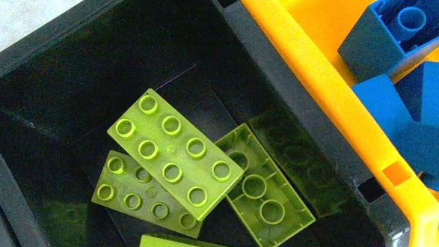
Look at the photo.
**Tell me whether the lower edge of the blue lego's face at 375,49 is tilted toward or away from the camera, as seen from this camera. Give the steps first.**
Normal (right, down, forward): (-0.88, 0.44, -0.19)
Result: away

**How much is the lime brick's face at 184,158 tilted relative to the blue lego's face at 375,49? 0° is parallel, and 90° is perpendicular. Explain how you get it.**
Normal (right, down, forward): (0.01, -0.34, -0.94)
Other normal: (-0.88, 0.44, -0.19)
Result: 89°

